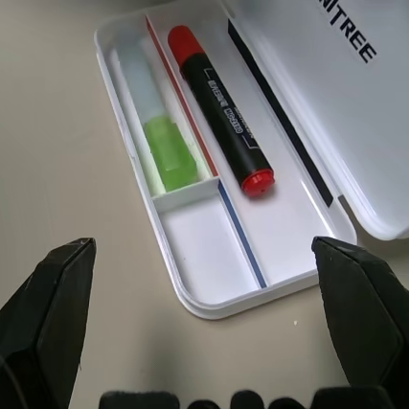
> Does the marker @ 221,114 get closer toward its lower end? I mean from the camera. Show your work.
Ends: lower 264,193; upper 175,28
Axis, upper to lower (right, down, forward): x=0.37, y=0.82, z=-0.43
Result: yes
